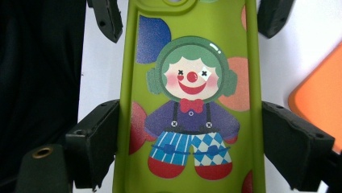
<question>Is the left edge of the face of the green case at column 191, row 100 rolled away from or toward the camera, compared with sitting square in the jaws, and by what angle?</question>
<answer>1 degree away.</answer>
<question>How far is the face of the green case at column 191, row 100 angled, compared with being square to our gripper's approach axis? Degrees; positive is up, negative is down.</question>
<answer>27</answer>
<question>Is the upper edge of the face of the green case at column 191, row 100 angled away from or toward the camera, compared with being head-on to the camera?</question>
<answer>Away.</answer>
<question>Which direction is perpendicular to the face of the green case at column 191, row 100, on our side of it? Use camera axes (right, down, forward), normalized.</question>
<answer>x=-0.02, y=-0.17, z=-0.99</answer>
